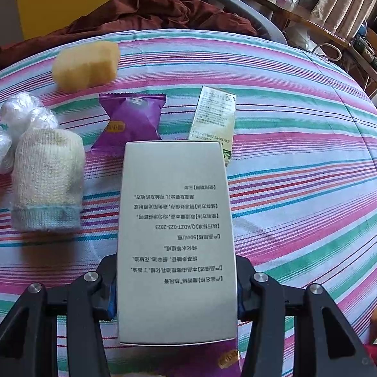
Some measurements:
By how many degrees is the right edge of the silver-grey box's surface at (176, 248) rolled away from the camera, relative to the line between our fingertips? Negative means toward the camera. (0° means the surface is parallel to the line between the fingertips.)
1

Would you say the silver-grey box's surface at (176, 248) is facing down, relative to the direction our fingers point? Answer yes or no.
No

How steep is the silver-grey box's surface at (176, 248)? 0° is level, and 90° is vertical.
4 deg

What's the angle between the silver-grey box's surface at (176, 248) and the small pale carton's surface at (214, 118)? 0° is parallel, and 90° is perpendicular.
3 deg

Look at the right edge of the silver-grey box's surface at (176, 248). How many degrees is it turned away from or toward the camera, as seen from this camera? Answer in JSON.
{"direction": "away", "degrees": 2}

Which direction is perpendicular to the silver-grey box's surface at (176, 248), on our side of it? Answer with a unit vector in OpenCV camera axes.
[0.09, -0.40, -0.91]

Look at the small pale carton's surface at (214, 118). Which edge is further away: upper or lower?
Upper

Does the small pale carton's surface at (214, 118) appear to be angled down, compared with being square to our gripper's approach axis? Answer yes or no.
No

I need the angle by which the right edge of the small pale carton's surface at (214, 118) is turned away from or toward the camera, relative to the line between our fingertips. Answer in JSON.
{"direction": "away", "degrees": 4}

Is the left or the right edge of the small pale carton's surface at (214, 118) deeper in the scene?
Right

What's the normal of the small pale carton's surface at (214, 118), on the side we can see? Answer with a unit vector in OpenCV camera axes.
[0.13, -0.37, -0.92]

